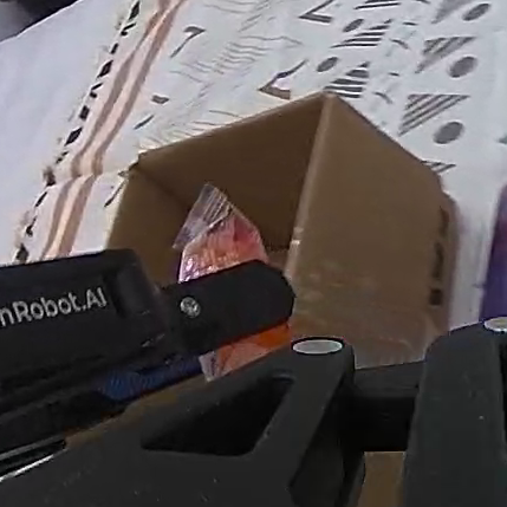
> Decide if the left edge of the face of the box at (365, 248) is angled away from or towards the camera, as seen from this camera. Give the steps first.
Normal (right, down, forward): x=0.62, y=-0.19, z=-0.76
Result: Towards
